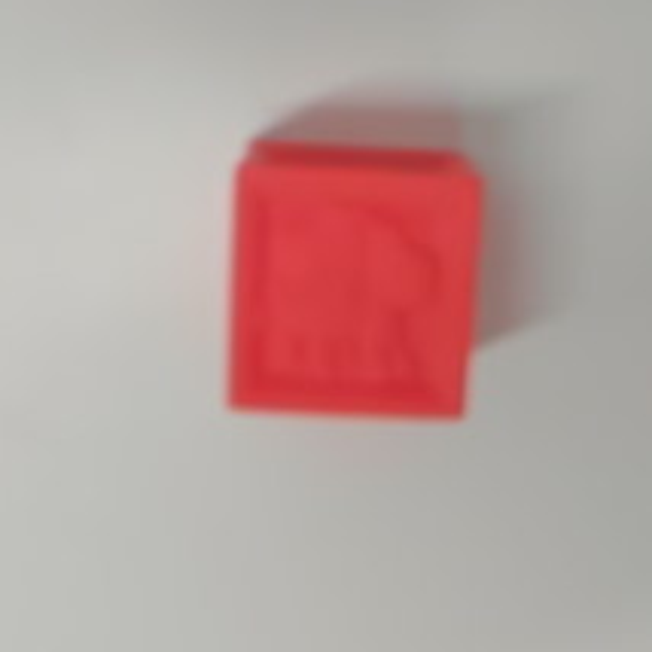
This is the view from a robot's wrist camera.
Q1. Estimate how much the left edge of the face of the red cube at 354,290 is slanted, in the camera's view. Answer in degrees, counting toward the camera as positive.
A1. 1

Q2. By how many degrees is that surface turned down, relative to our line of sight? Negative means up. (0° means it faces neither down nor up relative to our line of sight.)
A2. 8

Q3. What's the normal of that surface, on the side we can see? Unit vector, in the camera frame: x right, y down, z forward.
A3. (0.00, 0.16, -0.99)

